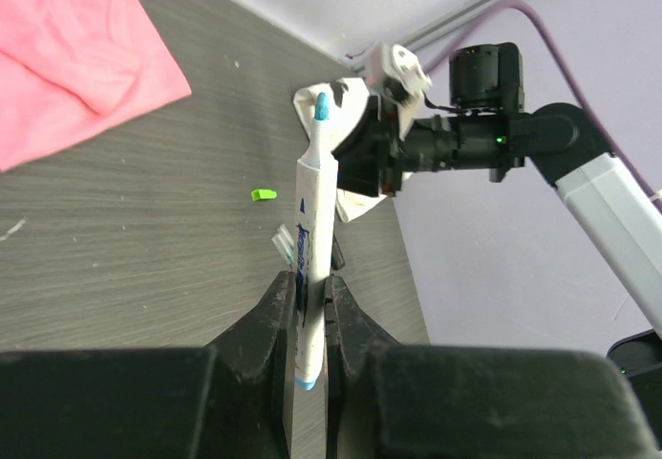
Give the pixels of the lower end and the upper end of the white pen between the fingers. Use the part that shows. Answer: 307,389 and 321,93
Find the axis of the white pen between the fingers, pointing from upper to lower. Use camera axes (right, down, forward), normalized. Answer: [-0.06, 0.92, 0.39]
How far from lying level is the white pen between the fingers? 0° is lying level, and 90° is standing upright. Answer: 30°
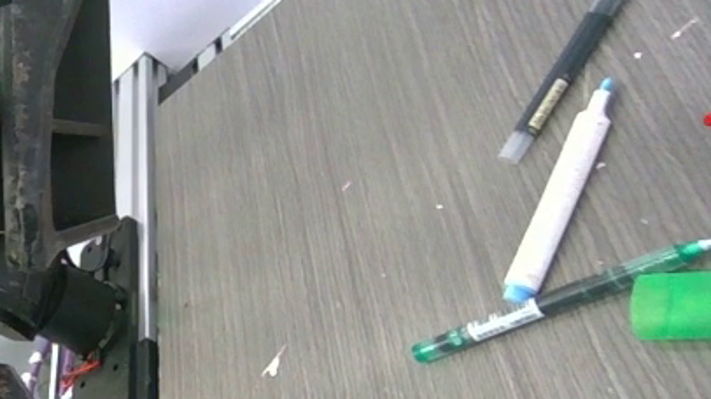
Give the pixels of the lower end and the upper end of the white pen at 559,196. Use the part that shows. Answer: 513,304 and 610,79
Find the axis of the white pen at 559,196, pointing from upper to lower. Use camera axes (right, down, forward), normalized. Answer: [-0.34, 0.89, -0.31]
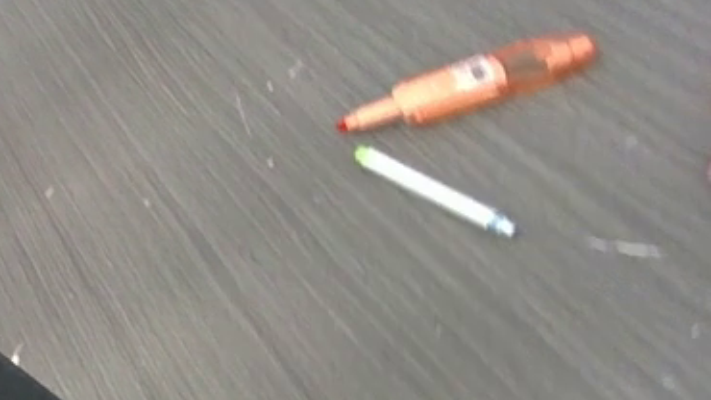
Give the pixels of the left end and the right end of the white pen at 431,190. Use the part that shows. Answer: 354,151 and 516,232
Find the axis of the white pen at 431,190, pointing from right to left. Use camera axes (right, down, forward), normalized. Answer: [-0.76, -0.47, 0.44]
